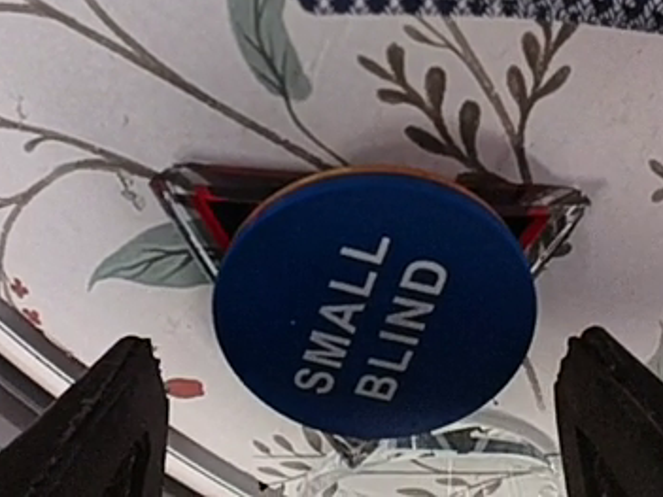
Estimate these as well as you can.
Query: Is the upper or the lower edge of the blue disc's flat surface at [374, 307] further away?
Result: Lower.
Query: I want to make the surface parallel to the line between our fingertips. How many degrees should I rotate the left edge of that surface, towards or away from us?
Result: Turn it 1 degree towards us.
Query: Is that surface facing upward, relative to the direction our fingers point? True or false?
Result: True.
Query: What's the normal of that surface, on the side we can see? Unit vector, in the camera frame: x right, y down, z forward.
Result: (-0.05, 0.49, -0.87)
